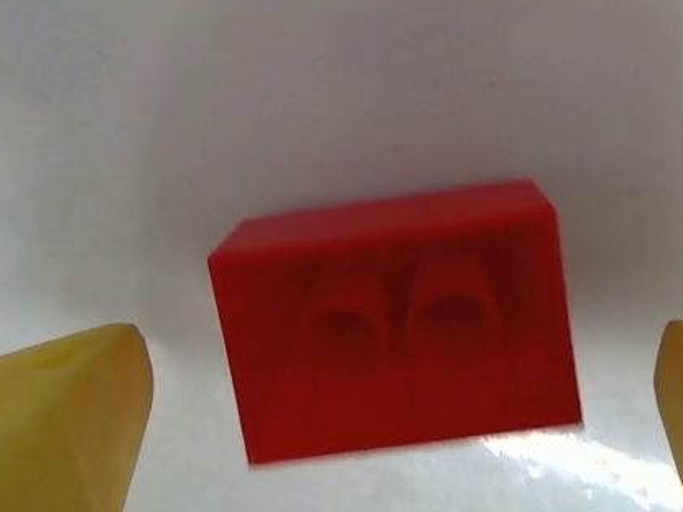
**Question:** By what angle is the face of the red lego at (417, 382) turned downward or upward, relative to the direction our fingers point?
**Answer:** Upward by 20°

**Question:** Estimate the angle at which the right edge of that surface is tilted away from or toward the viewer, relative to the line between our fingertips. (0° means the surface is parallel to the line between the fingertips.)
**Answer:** 0°

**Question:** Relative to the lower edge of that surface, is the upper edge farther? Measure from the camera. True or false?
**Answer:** False

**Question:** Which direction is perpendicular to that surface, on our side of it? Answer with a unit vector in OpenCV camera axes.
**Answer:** [-0.08, 0.31, -0.95]

